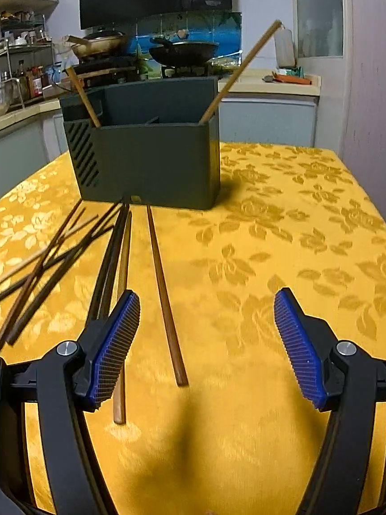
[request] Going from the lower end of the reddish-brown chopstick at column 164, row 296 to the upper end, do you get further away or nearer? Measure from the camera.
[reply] further away
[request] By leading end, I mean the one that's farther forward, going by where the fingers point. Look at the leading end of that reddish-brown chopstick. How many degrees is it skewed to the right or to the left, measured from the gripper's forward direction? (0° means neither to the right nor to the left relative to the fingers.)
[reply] 15 deg to the left
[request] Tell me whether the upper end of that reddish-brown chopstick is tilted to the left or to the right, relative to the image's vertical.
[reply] to the left
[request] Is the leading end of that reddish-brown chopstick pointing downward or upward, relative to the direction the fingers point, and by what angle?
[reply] 18 deg upward
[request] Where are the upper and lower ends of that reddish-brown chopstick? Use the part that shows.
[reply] column 148, row 205 and column 183, row 386
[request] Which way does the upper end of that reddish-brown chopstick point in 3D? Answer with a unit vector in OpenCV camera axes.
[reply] x=-0.21, y=-0.62, z=0.76
